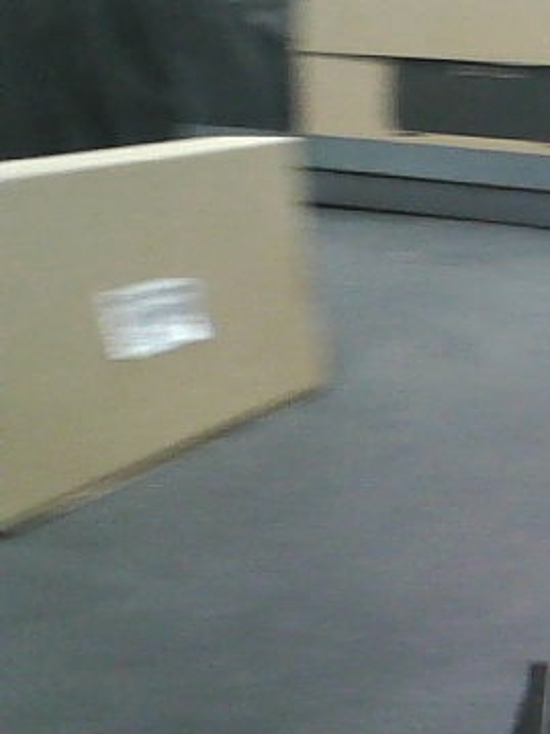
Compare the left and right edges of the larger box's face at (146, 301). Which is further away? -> Right
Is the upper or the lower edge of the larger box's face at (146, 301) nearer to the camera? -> Upper
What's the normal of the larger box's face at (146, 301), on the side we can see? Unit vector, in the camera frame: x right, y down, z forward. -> x=0.74, y=0.21, z=-0.65
